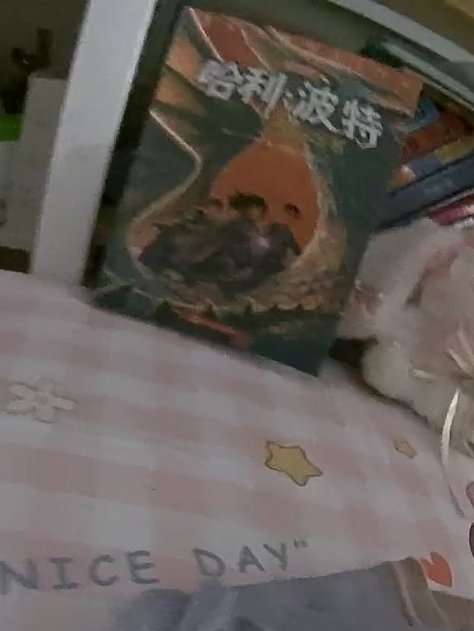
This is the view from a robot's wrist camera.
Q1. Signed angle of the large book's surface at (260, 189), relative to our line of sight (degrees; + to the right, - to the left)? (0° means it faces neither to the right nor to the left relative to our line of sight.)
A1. -1

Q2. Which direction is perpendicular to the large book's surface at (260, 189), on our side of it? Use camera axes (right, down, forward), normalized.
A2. x=-0.06, y=0.11, z=-0.99

